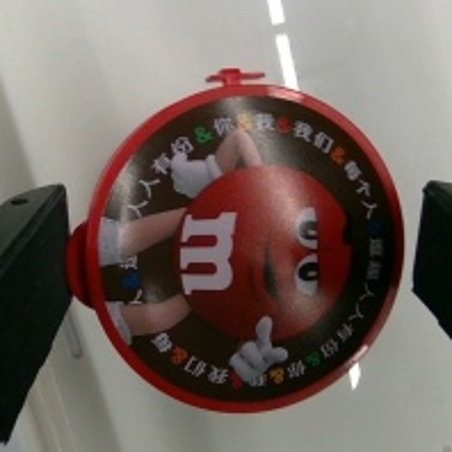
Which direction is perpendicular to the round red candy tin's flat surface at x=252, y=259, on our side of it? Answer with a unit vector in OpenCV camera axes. x=0.14, y=0.12, z=-0.98
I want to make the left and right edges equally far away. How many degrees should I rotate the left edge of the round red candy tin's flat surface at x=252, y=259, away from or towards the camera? turn it away from the camera by 11°
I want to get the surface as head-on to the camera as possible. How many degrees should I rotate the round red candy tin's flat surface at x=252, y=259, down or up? turn it up by 11°
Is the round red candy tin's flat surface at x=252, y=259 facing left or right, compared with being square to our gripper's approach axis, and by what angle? right by 5°
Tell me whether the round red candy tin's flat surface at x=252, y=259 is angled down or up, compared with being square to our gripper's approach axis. up
